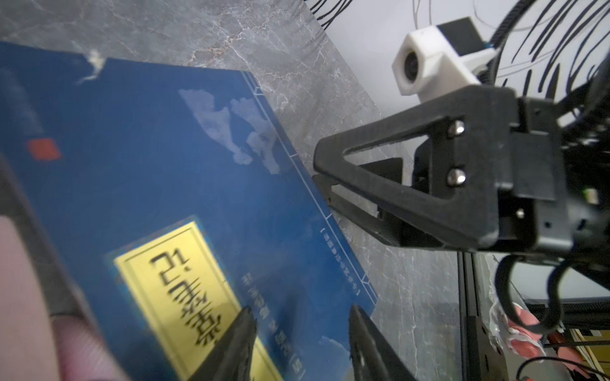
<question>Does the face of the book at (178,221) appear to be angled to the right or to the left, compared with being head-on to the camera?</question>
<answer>to the right</answer>
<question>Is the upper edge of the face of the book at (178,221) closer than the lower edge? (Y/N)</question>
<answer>N</answer>
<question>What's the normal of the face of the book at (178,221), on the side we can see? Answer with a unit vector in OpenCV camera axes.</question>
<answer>(0.61, -0.39, -0.69)</answer>
